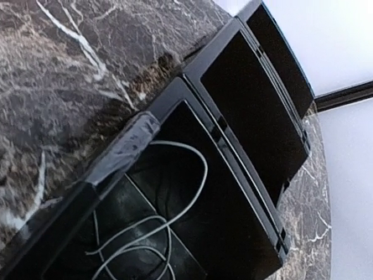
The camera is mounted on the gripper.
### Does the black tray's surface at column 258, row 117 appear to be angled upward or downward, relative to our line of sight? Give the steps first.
Normal (right, down, forward): x=-0.29, y=0.56, z=-0.77
Result: Downward.

